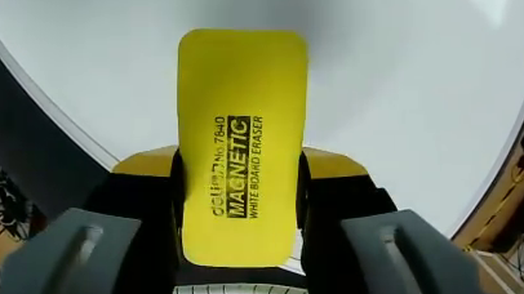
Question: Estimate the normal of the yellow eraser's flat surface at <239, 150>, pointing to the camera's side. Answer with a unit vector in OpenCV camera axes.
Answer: (0.09, 0.31, -0.95)

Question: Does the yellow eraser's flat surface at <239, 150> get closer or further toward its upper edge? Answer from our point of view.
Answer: closer

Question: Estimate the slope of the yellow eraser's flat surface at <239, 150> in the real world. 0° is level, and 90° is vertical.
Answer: 7 degrees

